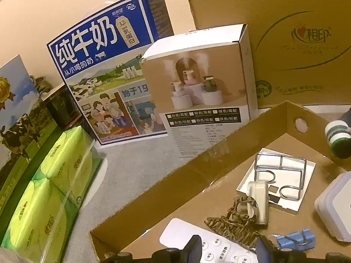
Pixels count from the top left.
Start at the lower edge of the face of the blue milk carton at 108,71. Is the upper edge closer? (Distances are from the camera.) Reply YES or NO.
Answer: YES
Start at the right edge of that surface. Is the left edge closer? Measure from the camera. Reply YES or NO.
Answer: NO
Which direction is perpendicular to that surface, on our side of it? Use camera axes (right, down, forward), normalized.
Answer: [-0.21, 0.61, -0.76]
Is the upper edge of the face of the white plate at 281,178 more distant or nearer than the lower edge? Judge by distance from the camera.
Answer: More distant
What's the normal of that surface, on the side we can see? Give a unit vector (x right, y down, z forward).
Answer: [-0.34, -0.76, -0.56]
